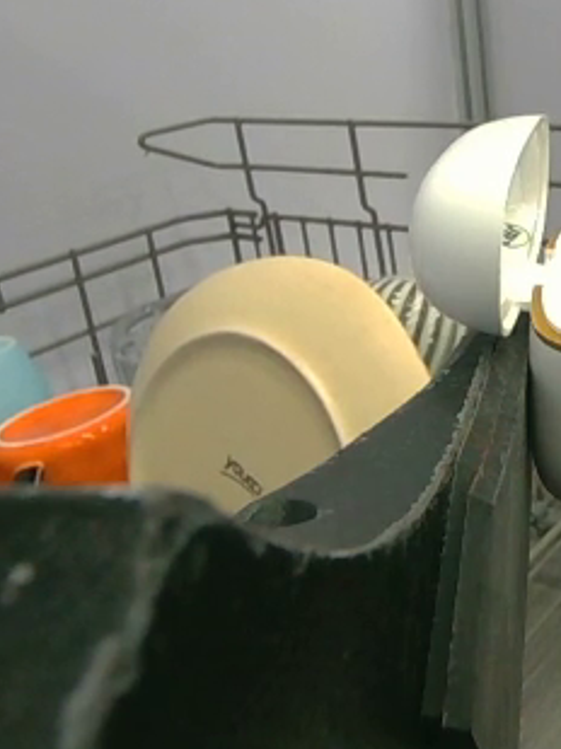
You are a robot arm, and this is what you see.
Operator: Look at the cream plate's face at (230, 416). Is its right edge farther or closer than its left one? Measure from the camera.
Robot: closer
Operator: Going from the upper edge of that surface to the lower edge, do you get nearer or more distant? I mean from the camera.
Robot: more distant
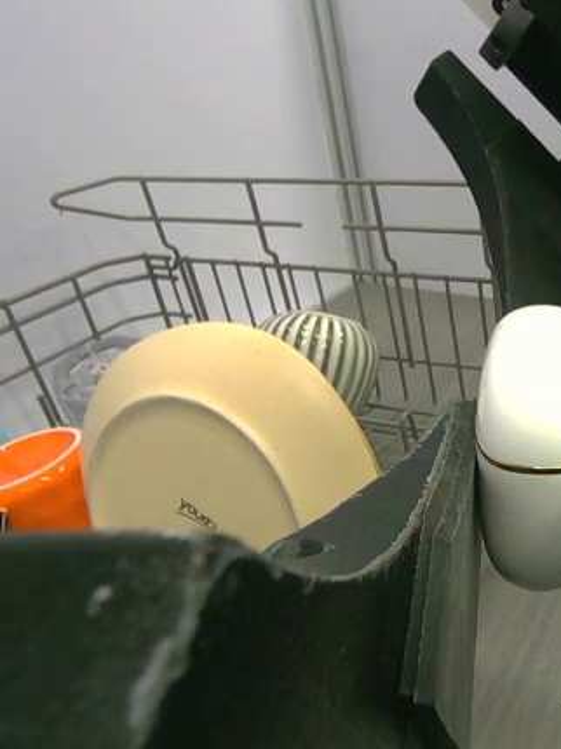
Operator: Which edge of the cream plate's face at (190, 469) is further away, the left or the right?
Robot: left
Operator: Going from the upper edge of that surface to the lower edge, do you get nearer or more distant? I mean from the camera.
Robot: more distant
